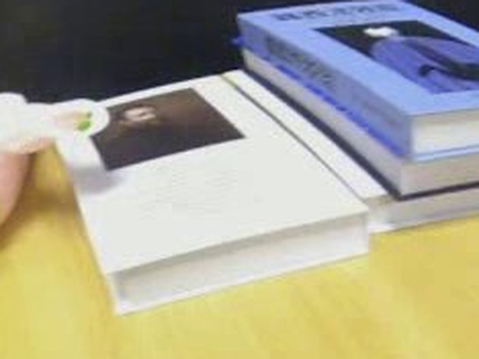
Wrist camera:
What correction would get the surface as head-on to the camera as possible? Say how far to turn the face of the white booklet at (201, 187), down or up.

Turn it down by 58°

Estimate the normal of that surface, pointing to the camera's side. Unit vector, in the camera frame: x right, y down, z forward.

x=-0.13, y=-0.85, z=-0.52

